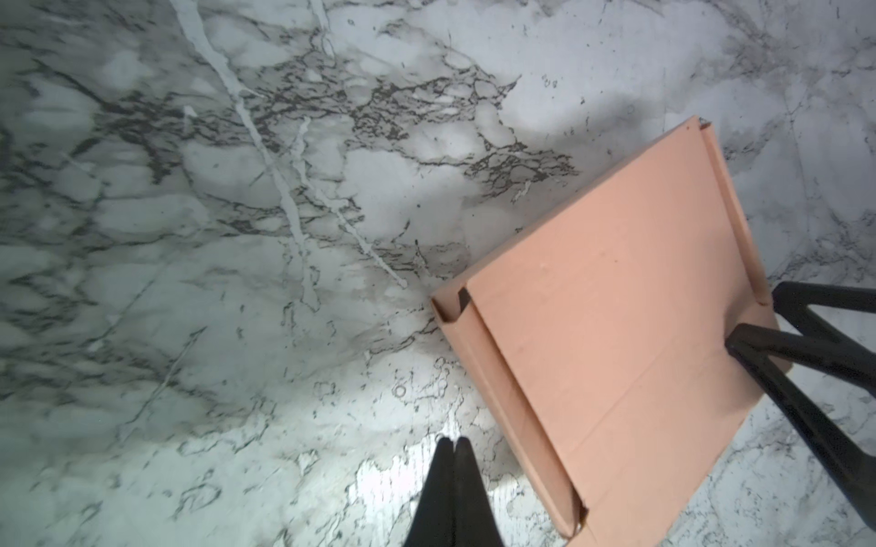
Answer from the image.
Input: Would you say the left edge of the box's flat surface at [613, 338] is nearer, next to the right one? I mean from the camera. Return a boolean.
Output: true
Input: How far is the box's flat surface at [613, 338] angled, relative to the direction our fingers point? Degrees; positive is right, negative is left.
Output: 22
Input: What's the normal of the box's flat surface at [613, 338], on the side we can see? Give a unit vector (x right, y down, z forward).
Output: x=0.31, y=-0.02, z=-0.95
